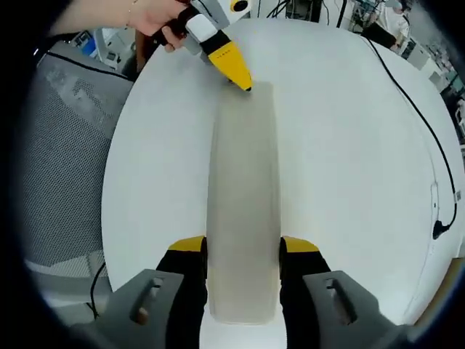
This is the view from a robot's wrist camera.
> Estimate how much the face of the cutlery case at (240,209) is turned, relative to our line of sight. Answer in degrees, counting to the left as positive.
3
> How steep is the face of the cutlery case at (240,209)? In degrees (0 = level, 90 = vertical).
5°.
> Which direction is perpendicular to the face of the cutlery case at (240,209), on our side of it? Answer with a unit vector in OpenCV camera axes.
[-0.10, -0.27, -0.96]
